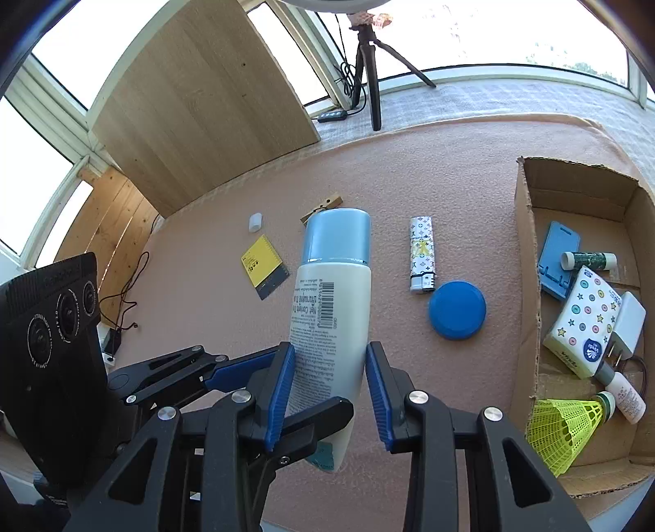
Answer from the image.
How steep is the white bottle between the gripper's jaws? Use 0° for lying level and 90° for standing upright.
15°
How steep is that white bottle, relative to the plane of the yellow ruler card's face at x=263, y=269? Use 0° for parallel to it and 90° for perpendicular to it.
15°
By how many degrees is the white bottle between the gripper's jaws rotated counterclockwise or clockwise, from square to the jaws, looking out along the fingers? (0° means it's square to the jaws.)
clockwise by 3°
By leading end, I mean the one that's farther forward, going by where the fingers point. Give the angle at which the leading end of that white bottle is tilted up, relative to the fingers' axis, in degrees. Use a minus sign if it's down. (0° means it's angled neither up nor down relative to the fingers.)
66
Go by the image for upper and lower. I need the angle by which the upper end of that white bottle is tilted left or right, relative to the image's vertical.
right by 3°
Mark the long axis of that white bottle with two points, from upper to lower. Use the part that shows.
x=335, y=207 and x=325, y=418
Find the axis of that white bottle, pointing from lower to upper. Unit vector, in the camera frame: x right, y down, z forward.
(0.05, -0.97, 0.23)
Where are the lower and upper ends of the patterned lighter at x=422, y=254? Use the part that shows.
x=423, y=292 and x=419, y=216
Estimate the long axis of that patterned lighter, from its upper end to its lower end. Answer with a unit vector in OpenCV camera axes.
(-0.14, 0.88, -0.45)
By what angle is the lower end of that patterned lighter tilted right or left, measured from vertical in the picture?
right by 3°
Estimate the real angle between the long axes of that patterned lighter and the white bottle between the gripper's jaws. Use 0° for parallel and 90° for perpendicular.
15°
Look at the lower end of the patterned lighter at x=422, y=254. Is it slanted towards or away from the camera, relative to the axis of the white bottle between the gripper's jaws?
towards
